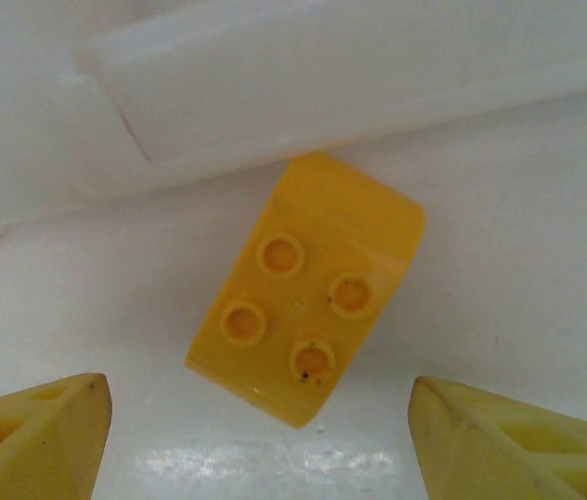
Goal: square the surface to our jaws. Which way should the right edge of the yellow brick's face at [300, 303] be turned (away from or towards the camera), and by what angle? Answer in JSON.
{"turn": "away", "degrees": 7}

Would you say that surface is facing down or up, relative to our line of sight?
Down

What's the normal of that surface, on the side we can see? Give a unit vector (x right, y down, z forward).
[-0.04, 0.14, -0.99]

